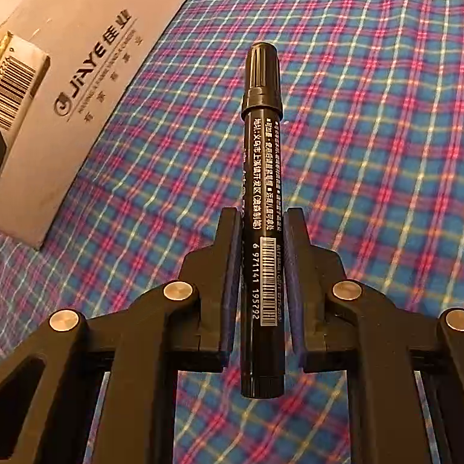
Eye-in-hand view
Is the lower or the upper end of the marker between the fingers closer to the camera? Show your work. Ends: upper column 258, row 42; lower column 266, row 399
Axis, lower to upper (right, down, forward): (0.01, -0.97, 0.25)
Result: lower
